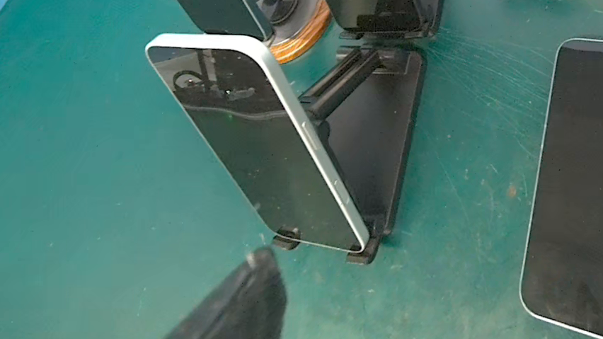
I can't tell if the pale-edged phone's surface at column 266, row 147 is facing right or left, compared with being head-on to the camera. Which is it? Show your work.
Normal (right, down, forward): x=-0.48, y=0.75, z=-0.44
Result: Left.
